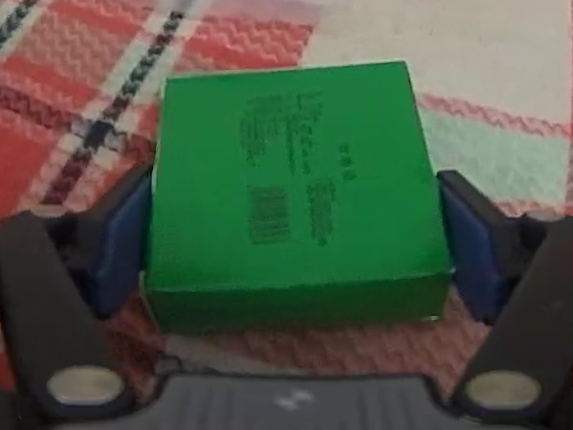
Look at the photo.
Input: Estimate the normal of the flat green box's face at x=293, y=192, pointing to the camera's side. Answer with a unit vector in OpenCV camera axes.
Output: x=-0.06, y=-0.53, z=-0.85
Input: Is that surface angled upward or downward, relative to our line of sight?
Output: Up.
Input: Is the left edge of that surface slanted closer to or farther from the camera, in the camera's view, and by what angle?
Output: 3 degrees farther.
